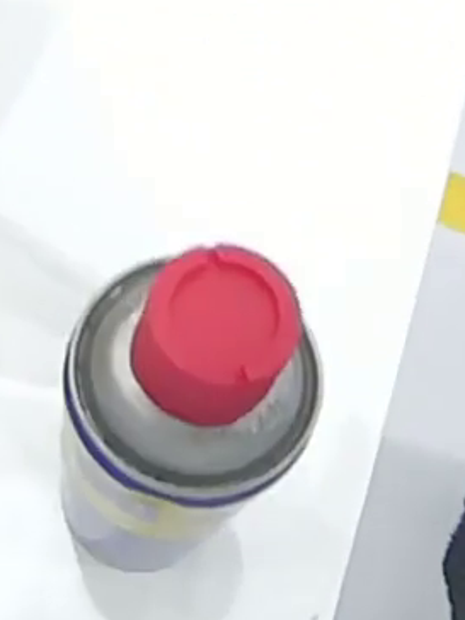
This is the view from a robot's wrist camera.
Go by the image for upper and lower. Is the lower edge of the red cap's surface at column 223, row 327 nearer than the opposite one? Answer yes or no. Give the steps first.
Normal (right, down, forward): x=0.08, y=-0.21, z=-0.97
Result: yes
